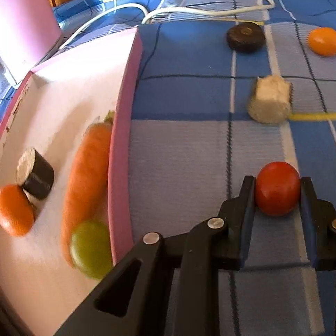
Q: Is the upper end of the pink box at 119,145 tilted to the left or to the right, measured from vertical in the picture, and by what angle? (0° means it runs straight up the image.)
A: to the right by 4°
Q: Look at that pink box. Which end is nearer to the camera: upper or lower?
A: the lower end
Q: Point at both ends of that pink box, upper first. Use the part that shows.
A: 142,30 and 126,263
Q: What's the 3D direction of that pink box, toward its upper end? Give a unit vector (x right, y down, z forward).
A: (-0.08, -0.87, 0.49)
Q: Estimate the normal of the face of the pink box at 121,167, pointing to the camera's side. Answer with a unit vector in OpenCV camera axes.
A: (0.98, -0.17, -0.13)
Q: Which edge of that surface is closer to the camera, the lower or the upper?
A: the lower edge
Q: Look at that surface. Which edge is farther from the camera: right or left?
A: the right edge
